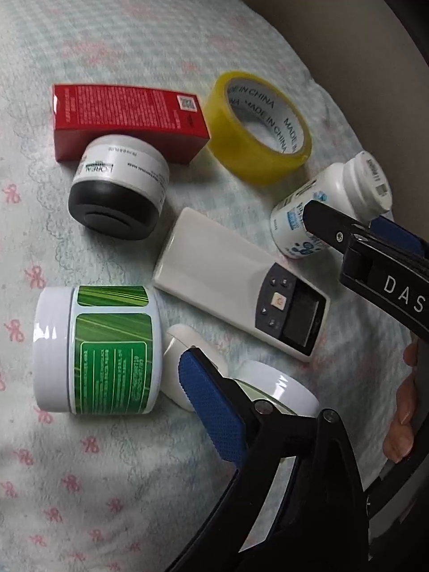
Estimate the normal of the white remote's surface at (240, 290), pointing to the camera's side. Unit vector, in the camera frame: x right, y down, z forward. [0.40, -0.14, -0.91]
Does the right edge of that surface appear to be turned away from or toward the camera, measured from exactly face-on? away from the camera
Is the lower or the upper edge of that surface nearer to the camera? the lower edge
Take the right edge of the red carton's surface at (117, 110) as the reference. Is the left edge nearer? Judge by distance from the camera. yes
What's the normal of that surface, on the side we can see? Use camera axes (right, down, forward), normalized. [0.46, 0.01, -0.89]
